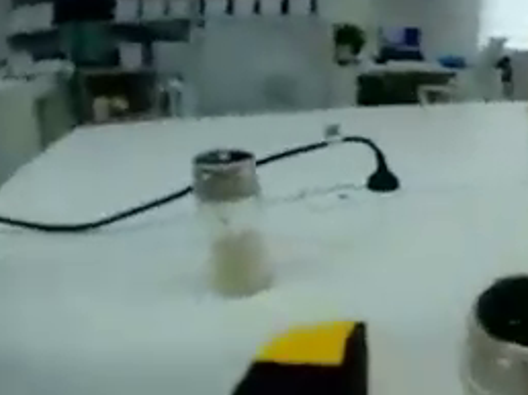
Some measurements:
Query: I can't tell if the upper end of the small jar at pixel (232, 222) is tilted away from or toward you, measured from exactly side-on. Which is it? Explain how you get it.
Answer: Ends: upper (222, 149); lower (247, 294)
Axis, lower to upper (right, down, forward): x=-0.10, y=-0.93, z=-0.35
Result: toward me
